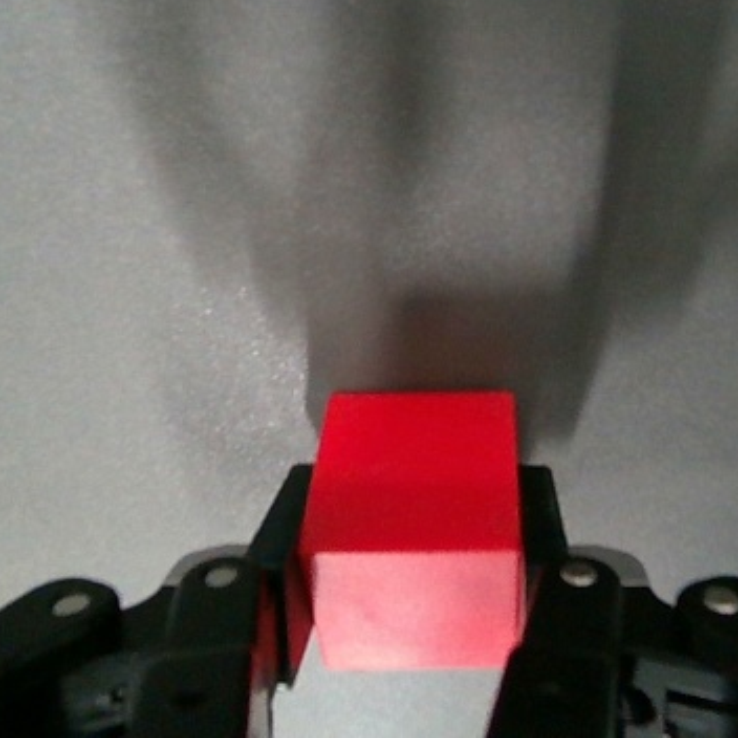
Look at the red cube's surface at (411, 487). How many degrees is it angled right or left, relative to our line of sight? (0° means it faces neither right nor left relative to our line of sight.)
left by 1 degree
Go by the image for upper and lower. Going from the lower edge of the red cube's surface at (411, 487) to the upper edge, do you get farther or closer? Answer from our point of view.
farther
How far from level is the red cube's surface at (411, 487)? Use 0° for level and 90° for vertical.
88 degrees
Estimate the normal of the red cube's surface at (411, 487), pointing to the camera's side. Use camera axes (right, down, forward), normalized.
x=-0.04, y=-0.76, z=-0.64
